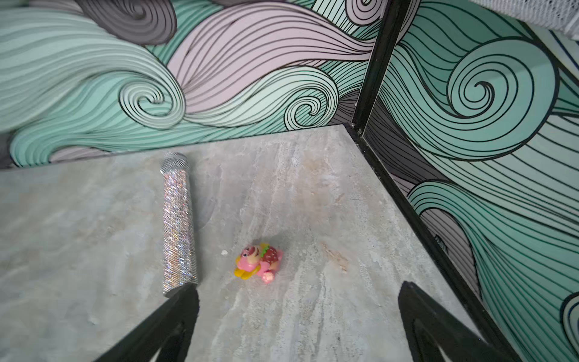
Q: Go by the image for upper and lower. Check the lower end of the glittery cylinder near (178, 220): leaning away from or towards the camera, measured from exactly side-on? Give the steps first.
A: Ends: lower (182, 293); upper (174, 152)
Axis, upper to lower (right, down, forward): x=0.37, y=0.72, z=-0.59
Result: Towards.
